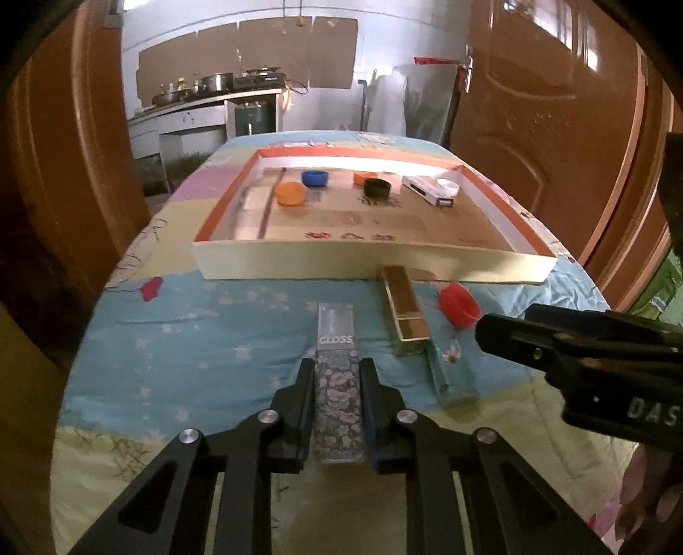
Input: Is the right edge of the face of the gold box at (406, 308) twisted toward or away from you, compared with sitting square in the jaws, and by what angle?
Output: Away from me by 3°.
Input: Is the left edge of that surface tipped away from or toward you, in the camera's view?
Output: Toward me.
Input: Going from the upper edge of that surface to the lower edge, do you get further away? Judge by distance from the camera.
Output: No.
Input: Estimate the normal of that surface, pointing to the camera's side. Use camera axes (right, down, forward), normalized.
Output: [0.07, -0.71, -0.70]
